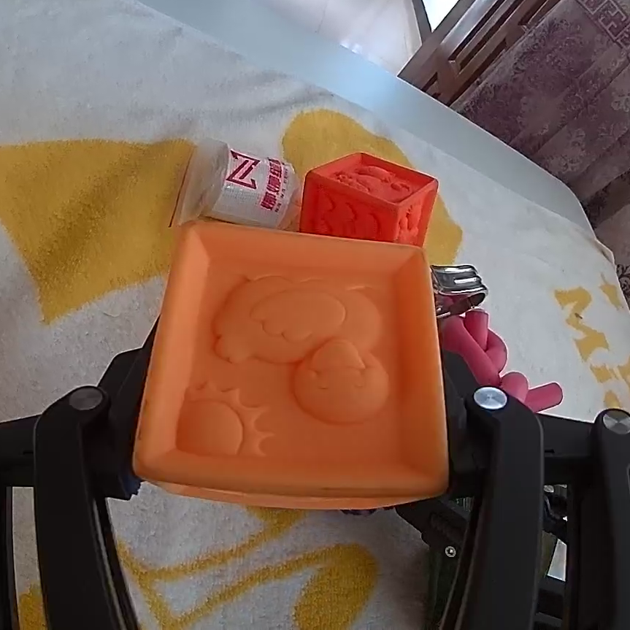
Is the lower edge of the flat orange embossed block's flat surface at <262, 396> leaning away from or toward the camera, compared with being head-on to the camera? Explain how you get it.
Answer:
Normal (right, down, forward): [0.12, -0.43, -0.89]
Result: Toward the camera.
